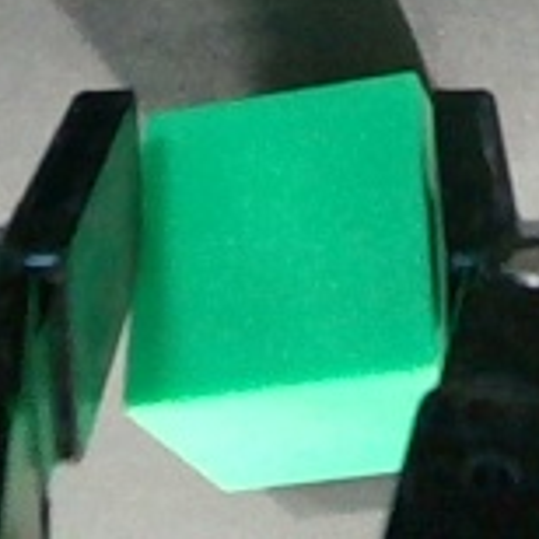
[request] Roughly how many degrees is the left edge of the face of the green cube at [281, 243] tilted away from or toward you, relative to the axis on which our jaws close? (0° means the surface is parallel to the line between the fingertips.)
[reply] 7° away from me
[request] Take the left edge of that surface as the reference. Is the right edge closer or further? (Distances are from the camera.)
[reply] closer
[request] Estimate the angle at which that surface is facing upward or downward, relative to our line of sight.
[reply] 24° upward
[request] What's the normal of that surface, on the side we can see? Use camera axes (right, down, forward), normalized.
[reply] x=-0.20, y=-0.39, z=-0.90
